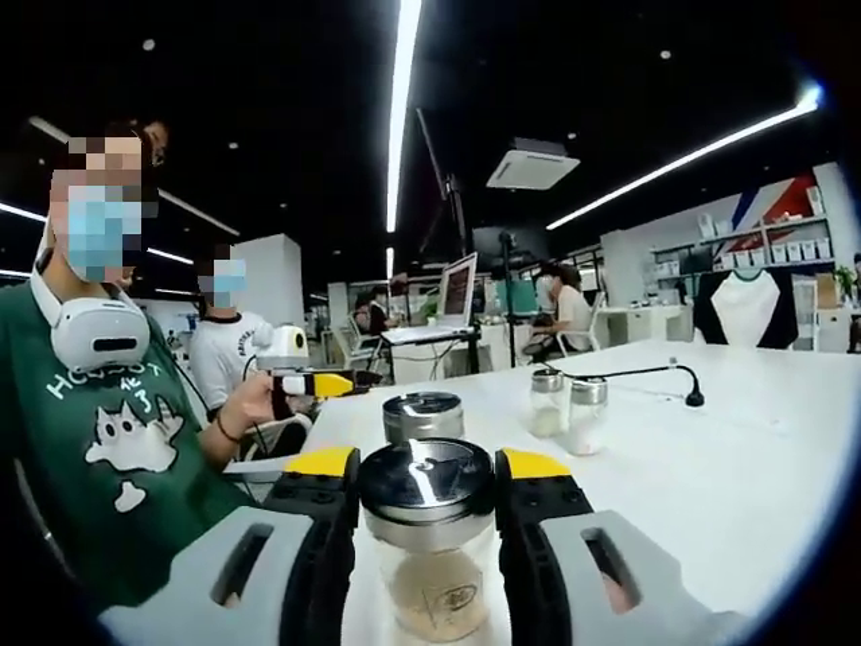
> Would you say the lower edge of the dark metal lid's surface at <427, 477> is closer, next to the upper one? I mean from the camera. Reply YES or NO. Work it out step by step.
Normal (right, down, forward): [-0.05, -0.99, -0.16]
Result: YES
